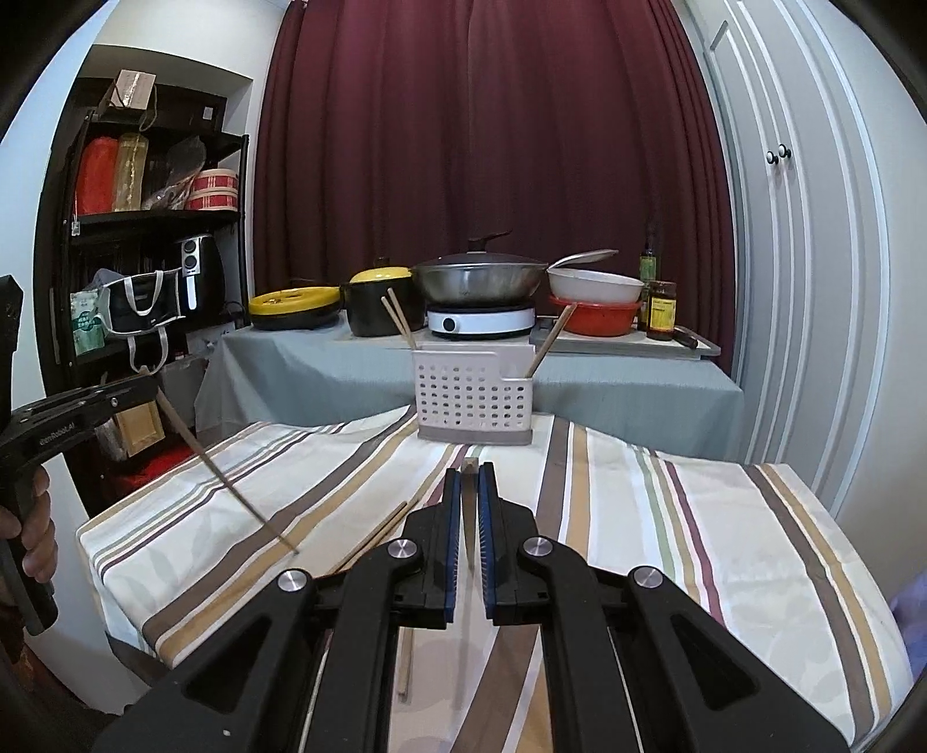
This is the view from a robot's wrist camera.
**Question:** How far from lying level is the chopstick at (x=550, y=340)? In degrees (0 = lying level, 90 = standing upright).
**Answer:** 56°

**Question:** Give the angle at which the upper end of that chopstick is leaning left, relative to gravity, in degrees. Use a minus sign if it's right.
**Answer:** -28

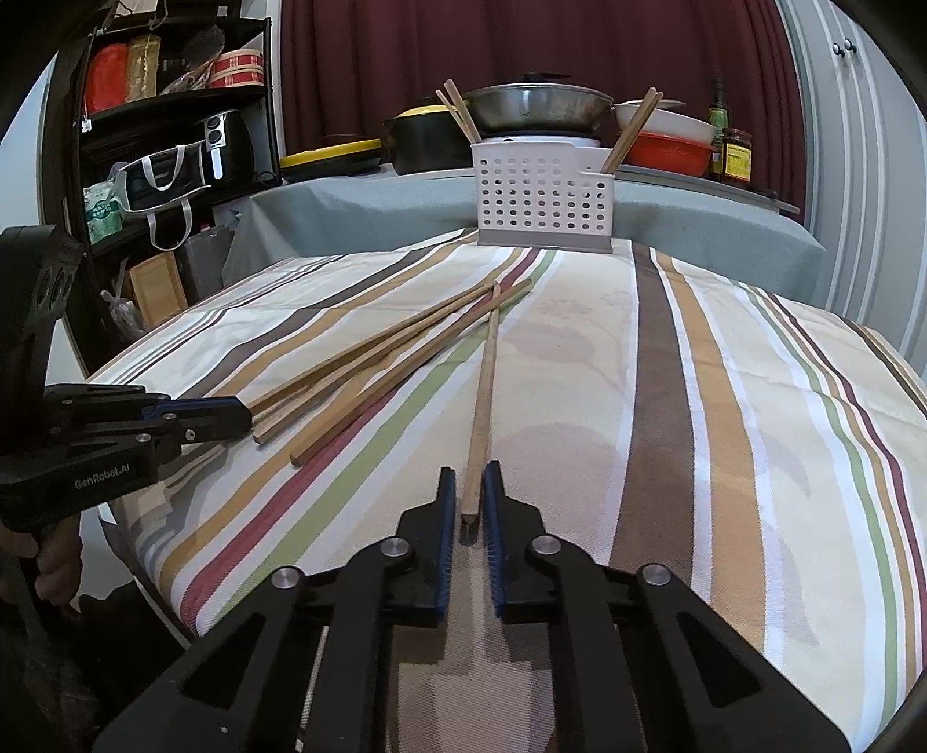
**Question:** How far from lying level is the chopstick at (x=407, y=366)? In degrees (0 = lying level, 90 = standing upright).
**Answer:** 0°

